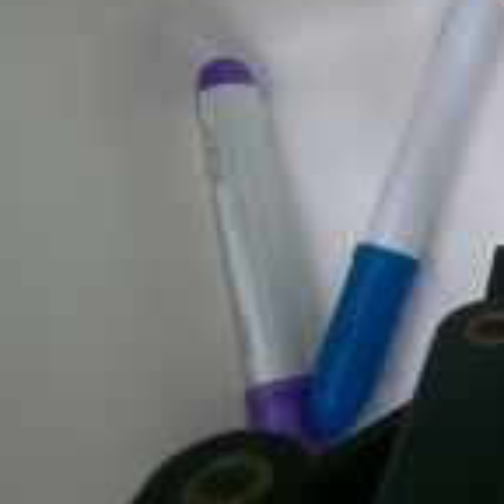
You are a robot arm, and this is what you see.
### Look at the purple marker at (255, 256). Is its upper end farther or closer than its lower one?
Farther

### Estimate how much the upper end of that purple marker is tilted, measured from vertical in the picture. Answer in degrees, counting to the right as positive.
-10

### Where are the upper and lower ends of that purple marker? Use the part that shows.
(222, 60) and (290, 457)

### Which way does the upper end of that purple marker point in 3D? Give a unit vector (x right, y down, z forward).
x=-0.18, y=-0.97, z=0.17

